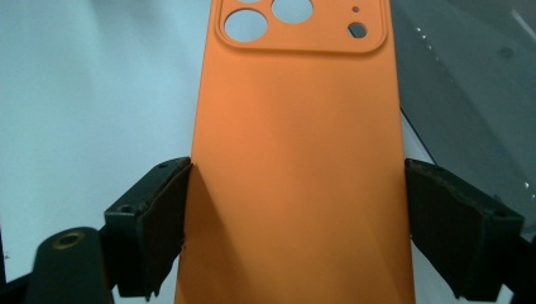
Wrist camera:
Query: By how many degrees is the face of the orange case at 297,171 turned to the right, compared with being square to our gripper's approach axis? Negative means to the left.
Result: -3
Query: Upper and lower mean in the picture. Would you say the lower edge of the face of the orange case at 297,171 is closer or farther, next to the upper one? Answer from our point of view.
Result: closer
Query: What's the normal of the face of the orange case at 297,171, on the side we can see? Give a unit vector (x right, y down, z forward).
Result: (-0.03, -0.23, -0.97)
